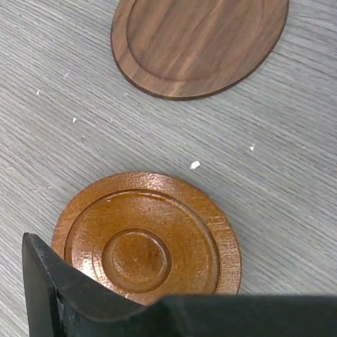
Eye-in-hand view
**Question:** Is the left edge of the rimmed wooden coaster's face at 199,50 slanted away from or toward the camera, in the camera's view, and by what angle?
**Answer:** 1 degree away from the camera.

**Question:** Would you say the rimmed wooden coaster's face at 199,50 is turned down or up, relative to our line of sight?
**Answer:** Up.

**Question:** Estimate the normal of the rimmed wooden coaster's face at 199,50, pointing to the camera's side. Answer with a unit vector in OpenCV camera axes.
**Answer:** x=-0.05, y=-0.07, z=-1.00

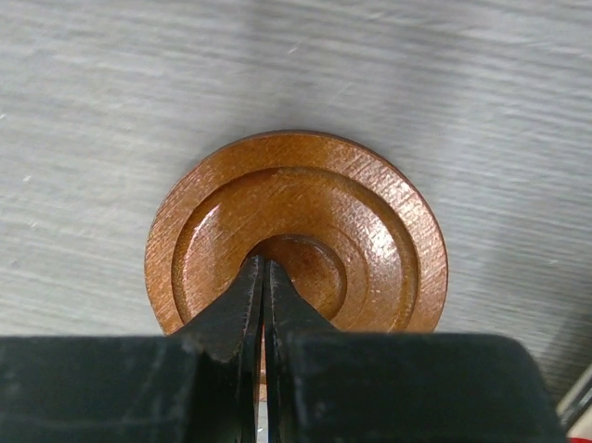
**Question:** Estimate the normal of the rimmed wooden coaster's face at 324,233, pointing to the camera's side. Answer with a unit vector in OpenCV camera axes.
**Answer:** x=-0.06, y=0.30, z=-0.95

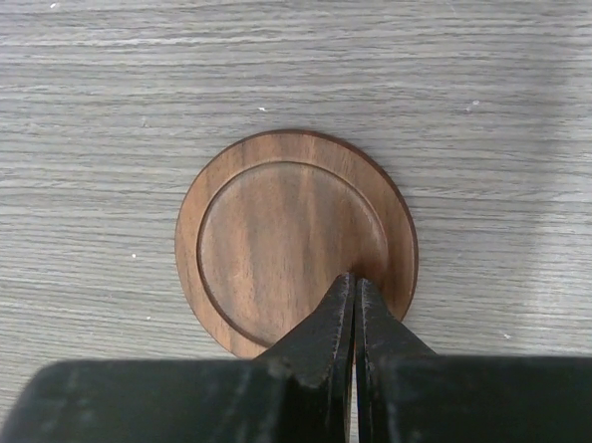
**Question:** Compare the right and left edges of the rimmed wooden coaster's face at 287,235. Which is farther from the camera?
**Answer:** The left edge.

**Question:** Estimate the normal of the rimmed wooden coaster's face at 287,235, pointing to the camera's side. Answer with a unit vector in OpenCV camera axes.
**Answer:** x=-0.29, y=0.14, z=-0.95

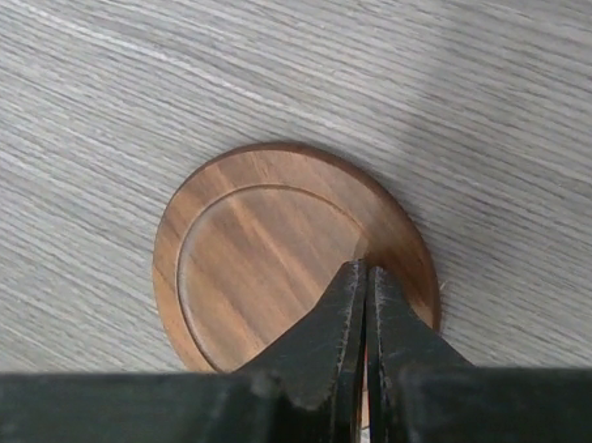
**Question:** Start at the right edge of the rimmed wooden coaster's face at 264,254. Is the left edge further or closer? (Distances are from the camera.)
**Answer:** Further.

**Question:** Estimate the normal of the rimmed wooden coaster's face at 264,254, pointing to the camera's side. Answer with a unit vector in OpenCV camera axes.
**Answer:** x=-0.41, y=0.23, z=-0.88

